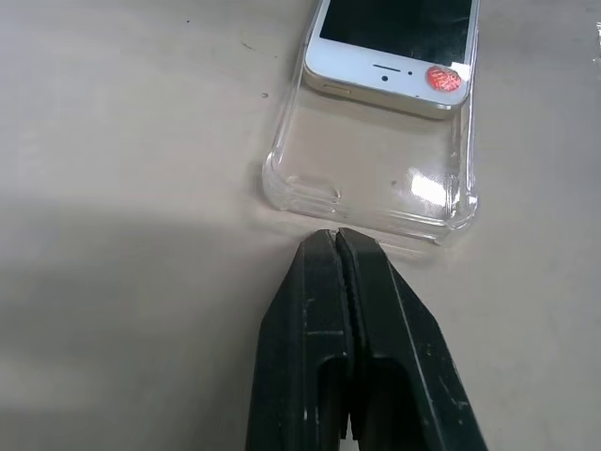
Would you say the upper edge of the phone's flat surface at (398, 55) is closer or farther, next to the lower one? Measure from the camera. Farther
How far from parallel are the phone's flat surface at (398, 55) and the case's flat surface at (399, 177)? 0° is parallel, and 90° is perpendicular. 1 degree
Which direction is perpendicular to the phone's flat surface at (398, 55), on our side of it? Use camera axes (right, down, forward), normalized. [0.05, -0.38, -0.92]
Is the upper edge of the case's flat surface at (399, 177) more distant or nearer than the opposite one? More distant
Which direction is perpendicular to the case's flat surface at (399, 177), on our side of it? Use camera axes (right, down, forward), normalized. [0.04, -0.39, -0.92]
